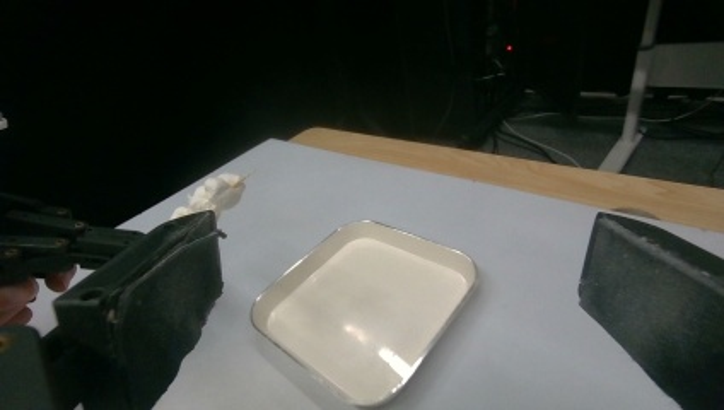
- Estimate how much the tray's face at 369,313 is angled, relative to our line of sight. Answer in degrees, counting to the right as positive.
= -15
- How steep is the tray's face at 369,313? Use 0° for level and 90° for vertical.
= 0°
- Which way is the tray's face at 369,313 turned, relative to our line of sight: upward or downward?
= up
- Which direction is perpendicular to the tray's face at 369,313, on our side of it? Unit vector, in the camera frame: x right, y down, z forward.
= x=-0.21, y=-0.81, z=-0.54
